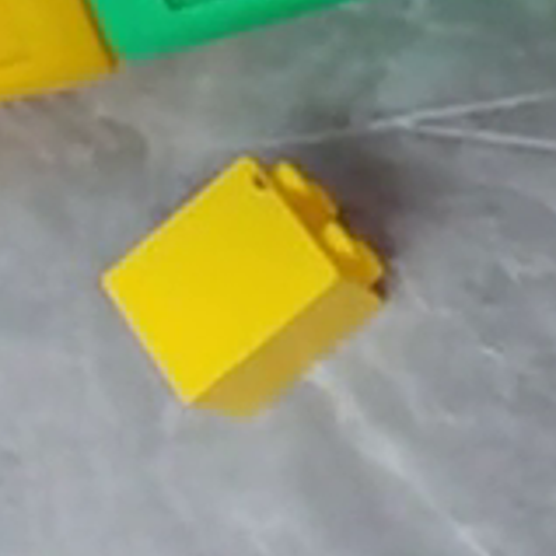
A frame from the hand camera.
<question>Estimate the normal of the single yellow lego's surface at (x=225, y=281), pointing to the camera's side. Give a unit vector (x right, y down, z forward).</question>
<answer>x=-0.35, y=-0.19, z=-0.92</answer>
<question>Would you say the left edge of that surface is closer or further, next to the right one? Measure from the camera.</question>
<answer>Further.</answer>
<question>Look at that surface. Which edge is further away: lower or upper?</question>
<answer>Upper.</answer>
